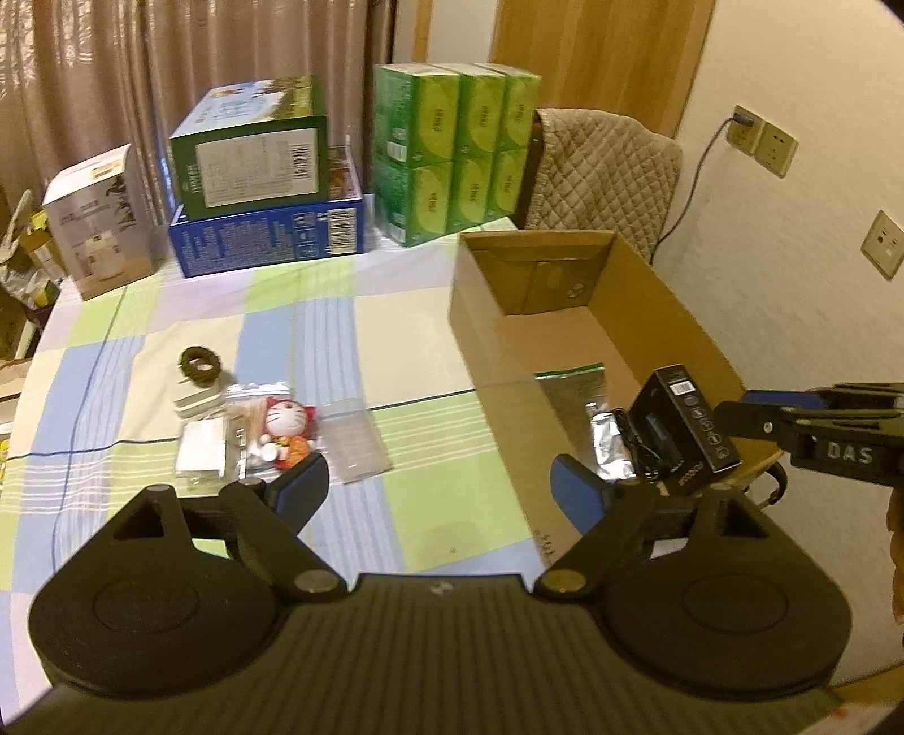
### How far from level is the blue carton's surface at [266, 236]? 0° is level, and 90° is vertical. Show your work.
Normal (right, down, forward): [0.29, 0.74, -0.60]
Up: [0.13, -0.63, -0.76]
Result: 88°

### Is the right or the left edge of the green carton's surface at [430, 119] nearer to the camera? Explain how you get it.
Normal (right, down, forward): [0.58, 0.64, -0.49]
Result: left

